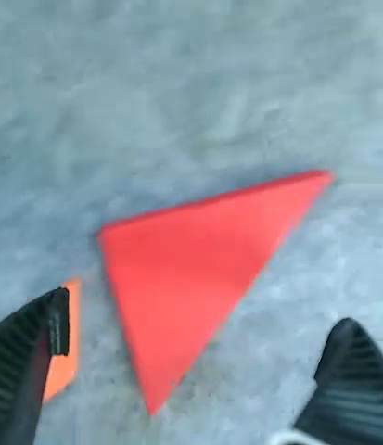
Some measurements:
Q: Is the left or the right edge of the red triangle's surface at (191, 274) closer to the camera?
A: The left edge.
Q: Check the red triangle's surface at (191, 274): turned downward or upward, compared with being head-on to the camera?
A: Downward.
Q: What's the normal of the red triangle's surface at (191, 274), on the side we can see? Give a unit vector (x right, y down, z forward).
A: [0.19, 0.27, -0.95]
